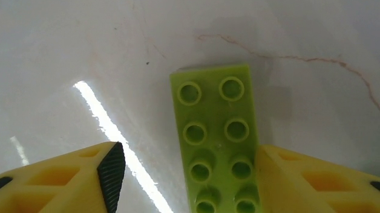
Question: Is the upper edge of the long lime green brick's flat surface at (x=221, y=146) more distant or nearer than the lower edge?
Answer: Nearer

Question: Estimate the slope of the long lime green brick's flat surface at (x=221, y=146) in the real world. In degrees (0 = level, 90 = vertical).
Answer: 0°

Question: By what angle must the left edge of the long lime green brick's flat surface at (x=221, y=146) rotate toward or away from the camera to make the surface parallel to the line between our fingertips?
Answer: Turn it toward the camera by 8°

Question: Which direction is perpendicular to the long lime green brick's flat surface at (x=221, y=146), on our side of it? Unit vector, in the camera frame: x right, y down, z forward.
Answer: [-0.13, 0.27, -0.96]

